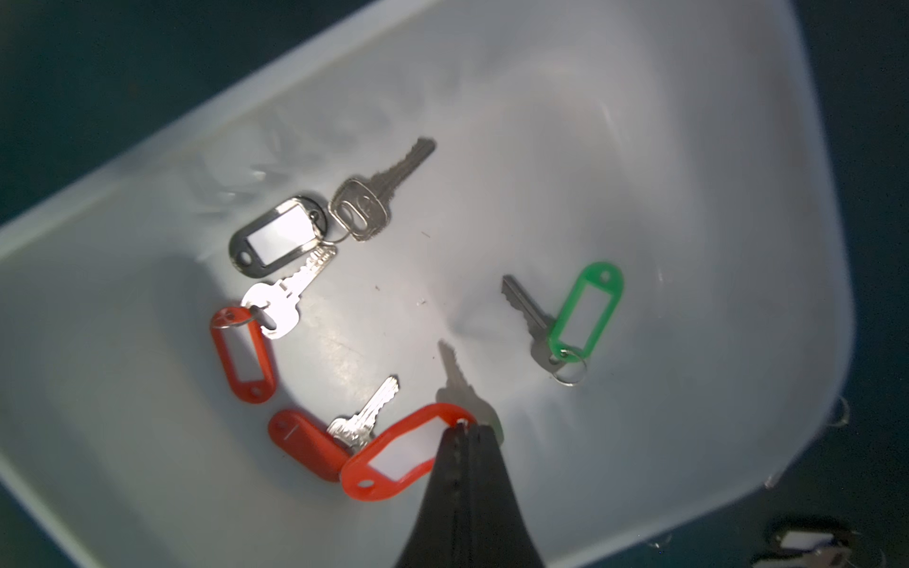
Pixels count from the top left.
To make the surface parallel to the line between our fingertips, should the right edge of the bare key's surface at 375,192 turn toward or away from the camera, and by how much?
Turn it toward the camera by 6°.
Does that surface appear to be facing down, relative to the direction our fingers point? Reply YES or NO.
NO
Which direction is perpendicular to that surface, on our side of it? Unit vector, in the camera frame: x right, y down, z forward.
x=0.11, y=0.31, z=-0.94
